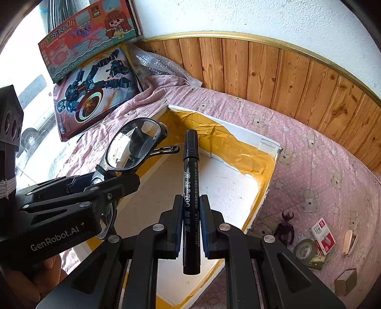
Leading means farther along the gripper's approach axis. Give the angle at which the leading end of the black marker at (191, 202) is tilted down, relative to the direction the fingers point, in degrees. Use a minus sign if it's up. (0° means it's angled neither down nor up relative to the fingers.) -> -46
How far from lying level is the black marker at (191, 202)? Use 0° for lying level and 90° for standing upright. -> 5°.
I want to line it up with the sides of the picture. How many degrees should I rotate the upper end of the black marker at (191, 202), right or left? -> Turn it right by 1°.
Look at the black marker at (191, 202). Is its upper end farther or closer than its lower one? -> Farther.
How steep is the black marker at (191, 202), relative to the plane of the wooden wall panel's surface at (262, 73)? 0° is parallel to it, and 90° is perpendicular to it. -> 52°.
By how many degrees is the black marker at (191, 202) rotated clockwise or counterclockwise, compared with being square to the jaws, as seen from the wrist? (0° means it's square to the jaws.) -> Counterclockwise by 1°.
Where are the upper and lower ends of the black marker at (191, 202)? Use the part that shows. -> (190, 129) and (192, 275)
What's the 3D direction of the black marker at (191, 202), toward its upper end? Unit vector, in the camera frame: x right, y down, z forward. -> (-0.01, -0.85, 0.52)
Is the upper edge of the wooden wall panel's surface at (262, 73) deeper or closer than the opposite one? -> Closer.
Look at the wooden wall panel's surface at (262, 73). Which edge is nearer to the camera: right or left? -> The right edge.
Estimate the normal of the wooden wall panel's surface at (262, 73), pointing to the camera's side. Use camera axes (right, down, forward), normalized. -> (-0.61, 0.67, -0.42)
